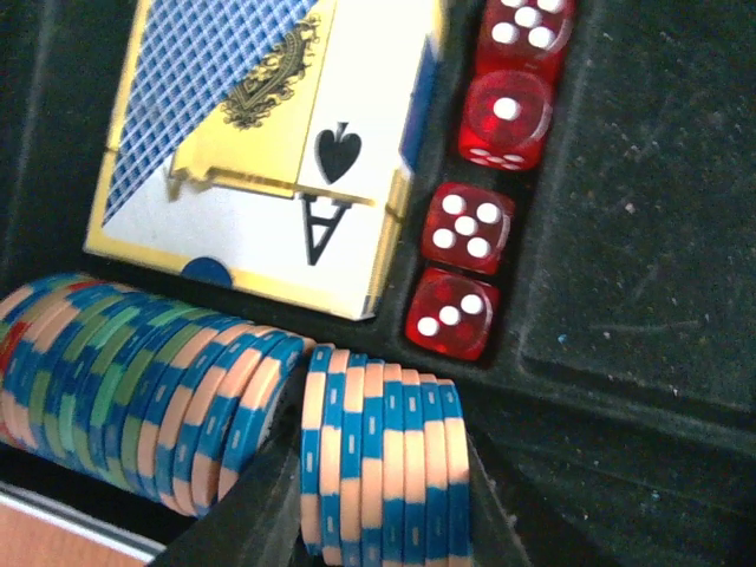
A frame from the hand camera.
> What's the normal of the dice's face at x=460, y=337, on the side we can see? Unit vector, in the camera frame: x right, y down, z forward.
[-0.22, 0.04, -0.98]
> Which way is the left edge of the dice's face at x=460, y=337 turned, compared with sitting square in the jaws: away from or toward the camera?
away
